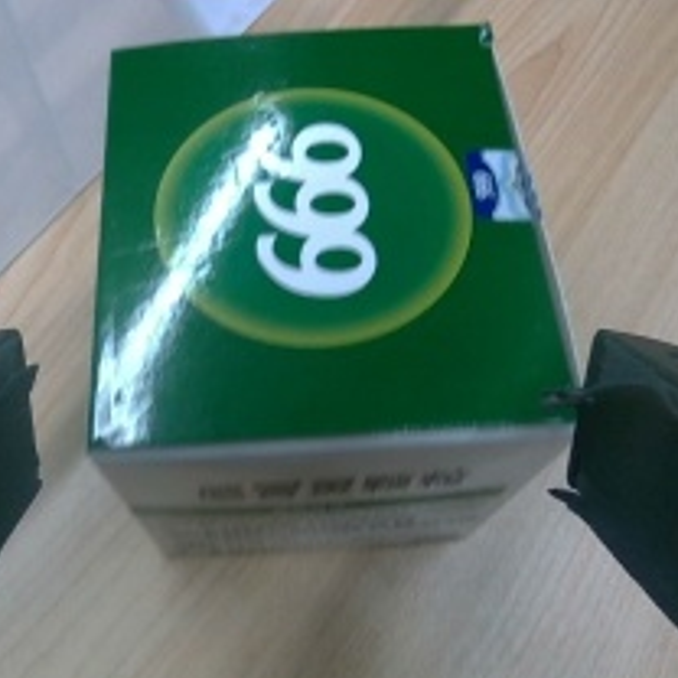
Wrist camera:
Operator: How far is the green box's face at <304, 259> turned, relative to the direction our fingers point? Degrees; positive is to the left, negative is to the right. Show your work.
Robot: Normal (right, down, forward): (0.07, -0.47, -0.88)
Fingers: (-0.11, -0.25, 0.96)
Result: 3
